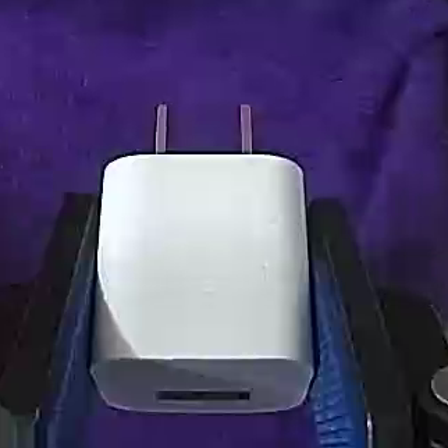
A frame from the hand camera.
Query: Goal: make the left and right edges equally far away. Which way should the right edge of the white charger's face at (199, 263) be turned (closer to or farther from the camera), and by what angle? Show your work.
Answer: Normal (right, down, forward): x=-0.02, y=-0.27, z=-0.96
Result: Turn it farther from the camera by 2 degrees
